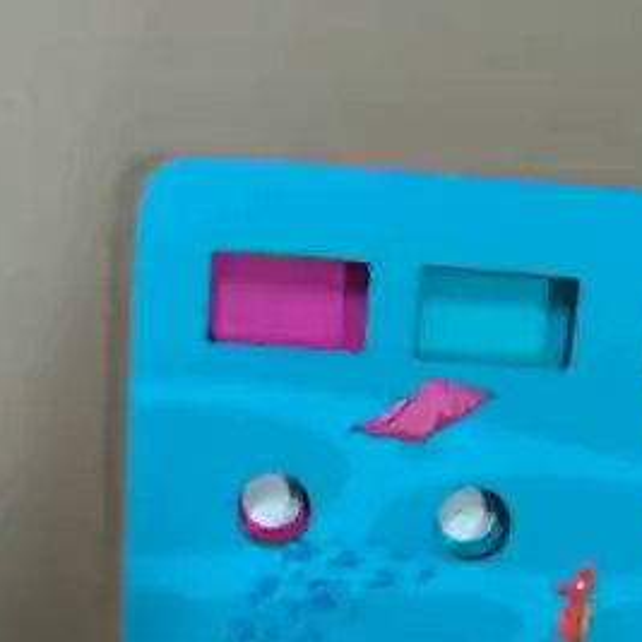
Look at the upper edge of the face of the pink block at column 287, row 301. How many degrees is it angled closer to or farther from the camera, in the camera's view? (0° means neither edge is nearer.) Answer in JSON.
{"direction": "farther", "degrees": 3}
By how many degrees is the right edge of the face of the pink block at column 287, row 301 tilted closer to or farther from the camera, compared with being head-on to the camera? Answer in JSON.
{"direction": "none", "degrees": 0}
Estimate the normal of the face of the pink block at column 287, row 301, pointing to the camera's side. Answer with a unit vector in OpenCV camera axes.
(0.03, -0.03, -1.00)
